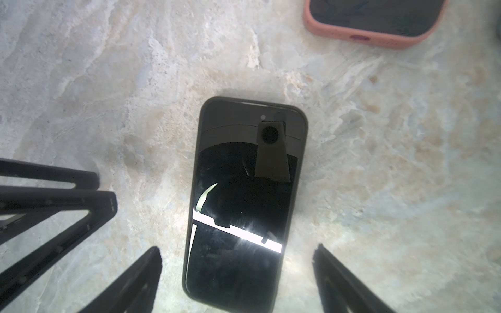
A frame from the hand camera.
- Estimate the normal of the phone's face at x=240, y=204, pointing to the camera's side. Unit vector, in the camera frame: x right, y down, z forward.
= (-0.09, 0.13, -0.99)
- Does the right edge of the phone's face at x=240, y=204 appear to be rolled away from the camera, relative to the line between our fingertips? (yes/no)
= No.
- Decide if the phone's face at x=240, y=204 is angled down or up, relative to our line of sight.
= Down.
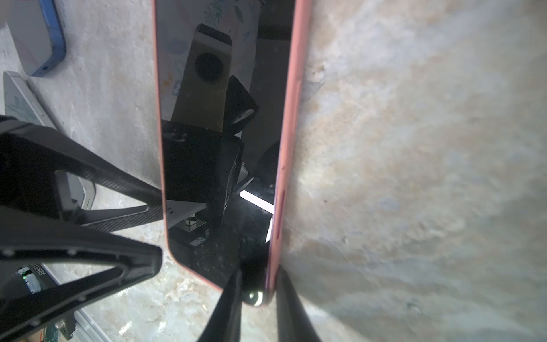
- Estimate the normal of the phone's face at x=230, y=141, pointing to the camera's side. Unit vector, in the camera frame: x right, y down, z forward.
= (-0.36, 0.18, -0.91)
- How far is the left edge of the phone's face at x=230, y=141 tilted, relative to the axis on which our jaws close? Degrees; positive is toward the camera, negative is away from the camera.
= -26
